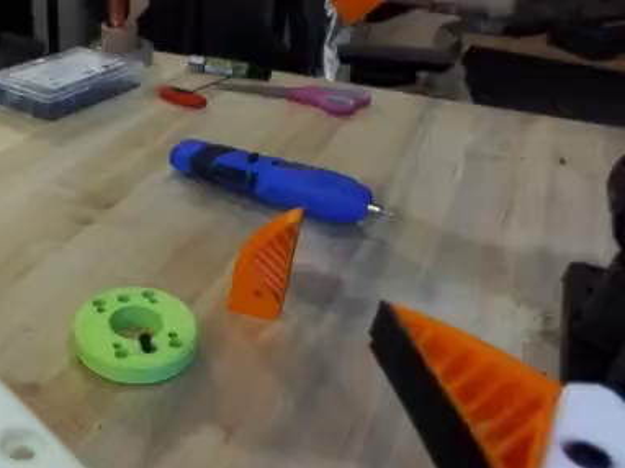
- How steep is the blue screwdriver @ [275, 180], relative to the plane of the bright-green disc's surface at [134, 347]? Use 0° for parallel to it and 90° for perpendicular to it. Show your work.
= Ends: right [386, 213]; left [171, 150]
Axis, left to right (right, down, forward): [0.90, 0.33, -0.28]
Other normal: [0.18, -0.84, -0.50]
Result: 1 degree.
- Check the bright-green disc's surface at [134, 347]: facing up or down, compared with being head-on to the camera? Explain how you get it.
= Normal (right, down, forward): [0.18, -0.84, -0.50]
Result: Up.
